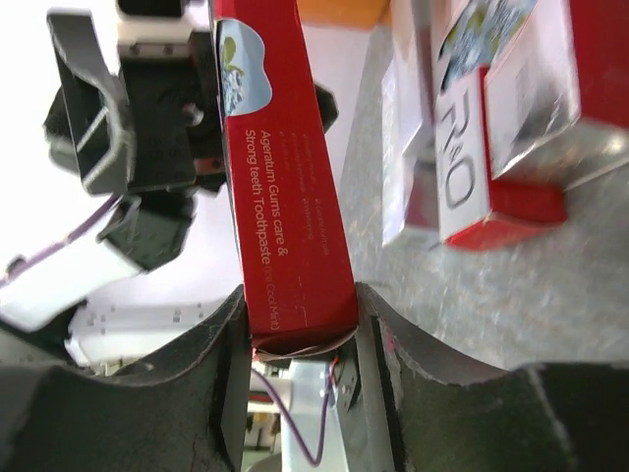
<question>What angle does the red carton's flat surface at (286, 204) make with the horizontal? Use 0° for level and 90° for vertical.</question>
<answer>88 deg.</answer>
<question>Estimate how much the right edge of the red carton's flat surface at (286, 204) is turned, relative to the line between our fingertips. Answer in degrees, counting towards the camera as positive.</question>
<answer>-9</answer>
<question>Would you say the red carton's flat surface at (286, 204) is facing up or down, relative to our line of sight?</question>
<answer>Up.</answer>
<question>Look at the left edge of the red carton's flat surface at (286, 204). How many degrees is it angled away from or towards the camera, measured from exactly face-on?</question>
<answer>6 deg towards the camera.</answer>
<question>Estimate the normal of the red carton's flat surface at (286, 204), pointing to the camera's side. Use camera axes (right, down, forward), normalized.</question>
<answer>[0.16, -0.34, -0.93]</answer>
